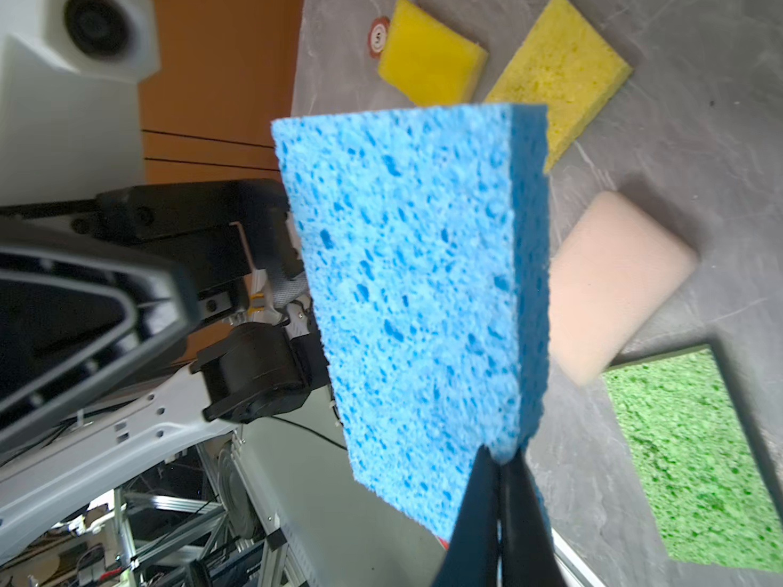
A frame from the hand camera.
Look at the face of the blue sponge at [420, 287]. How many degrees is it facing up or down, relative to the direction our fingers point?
6° up.
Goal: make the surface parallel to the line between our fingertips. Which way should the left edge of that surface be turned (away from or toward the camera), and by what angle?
Turn it 30° toward the camera.
